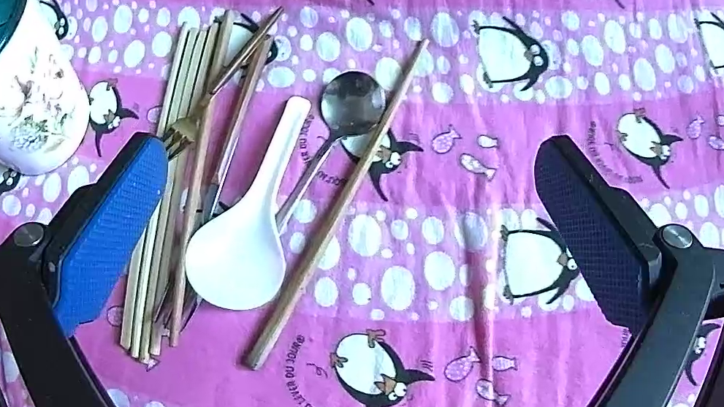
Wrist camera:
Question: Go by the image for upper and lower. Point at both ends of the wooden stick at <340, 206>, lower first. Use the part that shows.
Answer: <246, 366> and <425, 38>

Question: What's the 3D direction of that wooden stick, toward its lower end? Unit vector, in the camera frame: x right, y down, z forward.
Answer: [-0.43, 0.87, -0.25]

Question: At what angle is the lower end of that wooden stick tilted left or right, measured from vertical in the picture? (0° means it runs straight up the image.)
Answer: 29 degrees left

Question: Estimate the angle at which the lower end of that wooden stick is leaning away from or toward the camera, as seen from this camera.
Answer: 15 degrees toward the camera

